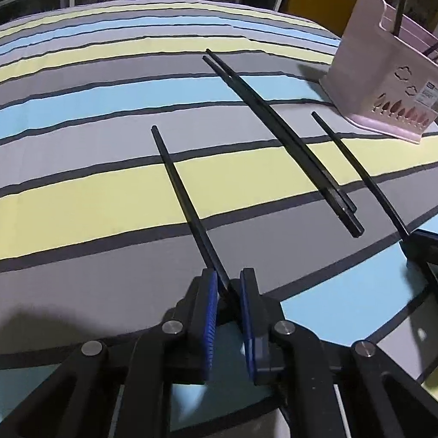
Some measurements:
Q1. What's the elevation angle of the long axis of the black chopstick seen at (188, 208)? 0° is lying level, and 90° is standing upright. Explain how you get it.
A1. Ends: upper (152, 126); lower (226, 289)
Axis, lower to upper (right, down, forward): x=-0.42, y=-0.82, z=0.38
Up: x=0.19, y=-0.49, z=-0.85
Result: 0 degrees

